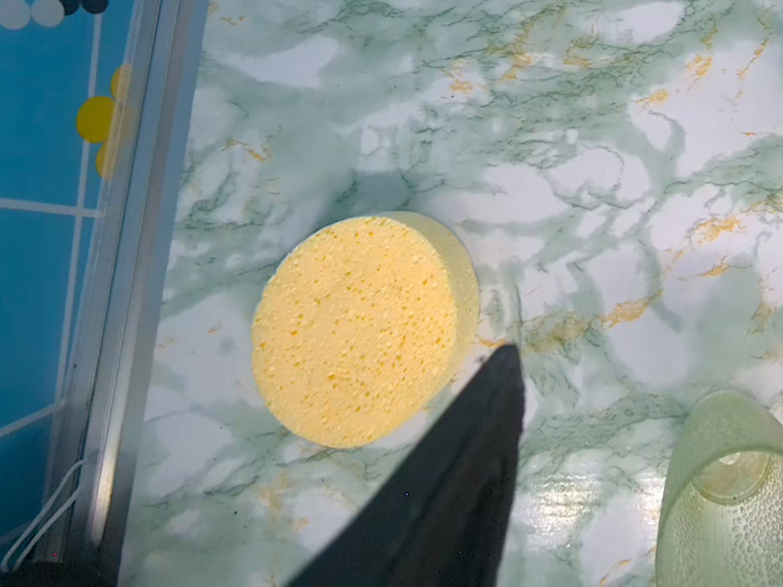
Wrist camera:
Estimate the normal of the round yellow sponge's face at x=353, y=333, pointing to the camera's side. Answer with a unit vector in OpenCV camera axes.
(-0.39, 0.15, -0.91)
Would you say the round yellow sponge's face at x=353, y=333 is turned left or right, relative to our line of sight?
left
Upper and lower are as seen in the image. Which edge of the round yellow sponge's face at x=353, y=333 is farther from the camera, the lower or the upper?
lower
